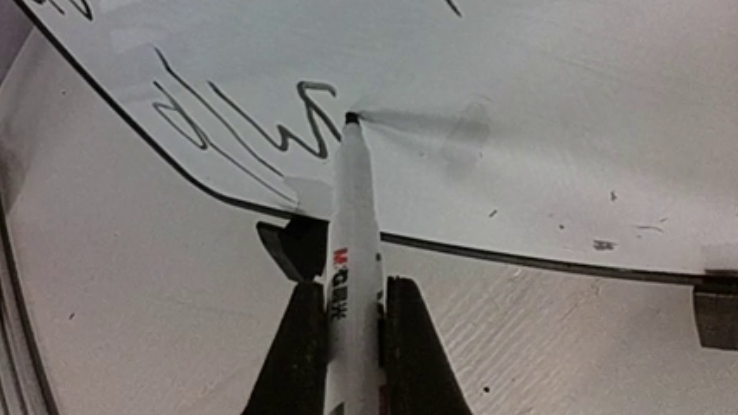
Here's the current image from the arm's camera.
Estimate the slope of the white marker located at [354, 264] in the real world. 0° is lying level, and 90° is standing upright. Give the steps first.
Ends: upper [355, 115]; lower [352, 414]
Axis, lower to upper (right, down, forward): [-0.01, -0.64, 0.76]
Up: [-0.56, -0.19, -0.81]
Result: 29 degrees
